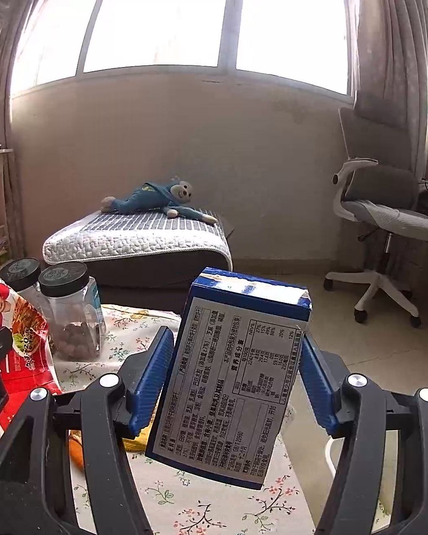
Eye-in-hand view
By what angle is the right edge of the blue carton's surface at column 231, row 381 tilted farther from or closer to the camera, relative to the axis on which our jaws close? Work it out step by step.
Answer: Normal (right, down, forward): (-0.16, -0.41, -0.90)
Line between the fingertips: (1.00, 0.00, -0.08)
Result: Closer to the camera by 5°
